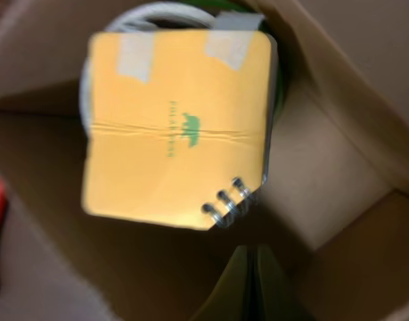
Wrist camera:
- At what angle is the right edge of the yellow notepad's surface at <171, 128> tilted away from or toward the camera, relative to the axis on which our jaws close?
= toward by 8°
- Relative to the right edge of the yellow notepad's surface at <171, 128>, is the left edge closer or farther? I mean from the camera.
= farther
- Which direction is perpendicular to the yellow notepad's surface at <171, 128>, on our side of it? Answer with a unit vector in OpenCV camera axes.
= [-0.32, 0.05, -0.95]
